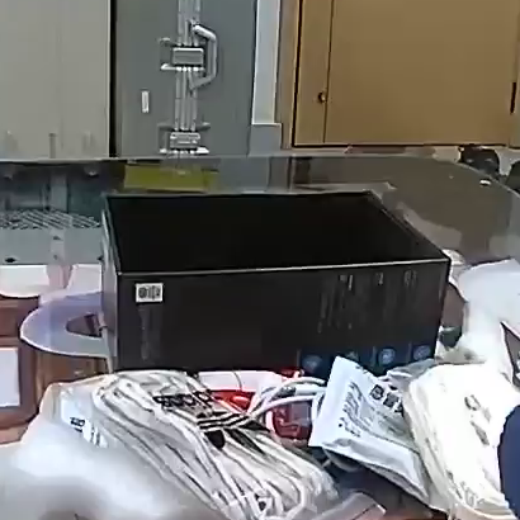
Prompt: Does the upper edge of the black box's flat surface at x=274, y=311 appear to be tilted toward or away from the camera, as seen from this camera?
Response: Toward the camera.

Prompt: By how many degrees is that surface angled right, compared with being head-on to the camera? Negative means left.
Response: 17

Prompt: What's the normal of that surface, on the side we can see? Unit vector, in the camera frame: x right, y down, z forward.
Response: (0.26, 0.37, -0.89)

